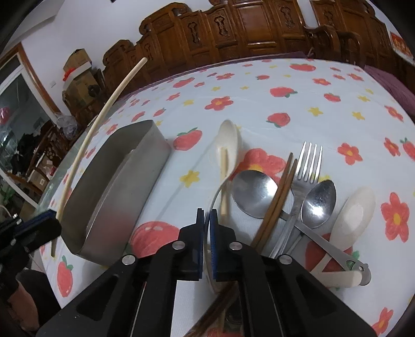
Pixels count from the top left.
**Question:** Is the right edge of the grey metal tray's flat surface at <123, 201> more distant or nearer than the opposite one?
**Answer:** More distant.

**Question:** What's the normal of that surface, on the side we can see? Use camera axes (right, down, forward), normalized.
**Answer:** x=0.90, y=0.03, z=-0.44

